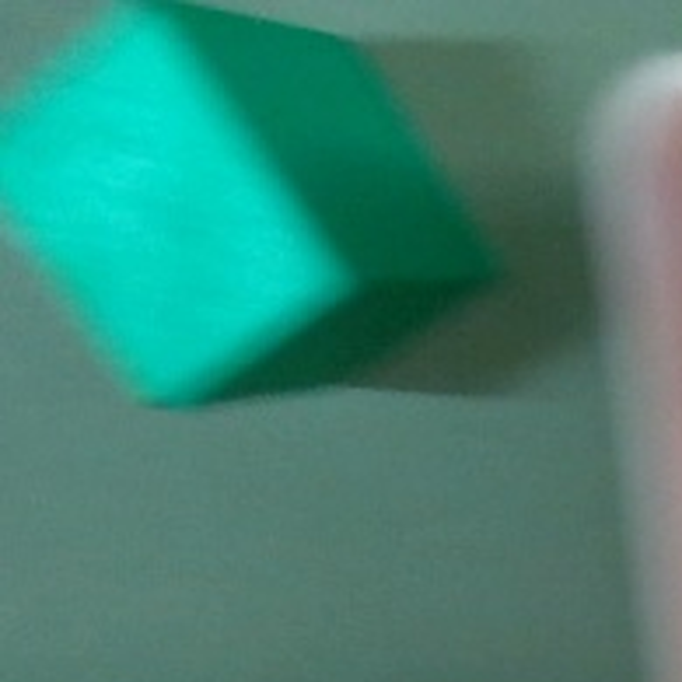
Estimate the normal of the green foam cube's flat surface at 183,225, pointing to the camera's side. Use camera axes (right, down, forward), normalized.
(-0.58, 0.13, -0.80)
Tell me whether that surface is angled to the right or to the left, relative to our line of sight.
Left.
